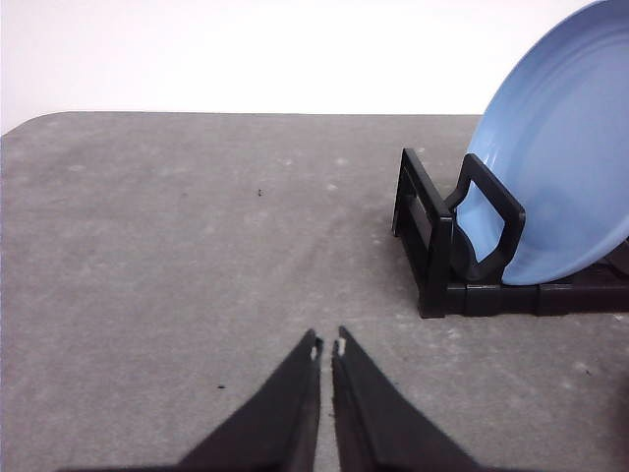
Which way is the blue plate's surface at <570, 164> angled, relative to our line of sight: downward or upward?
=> up
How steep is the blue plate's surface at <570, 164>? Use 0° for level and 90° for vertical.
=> 71 degrees
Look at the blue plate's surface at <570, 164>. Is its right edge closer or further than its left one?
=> closer
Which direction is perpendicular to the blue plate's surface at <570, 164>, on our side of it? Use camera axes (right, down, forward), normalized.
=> (-0.94, -0.27, -0.20)
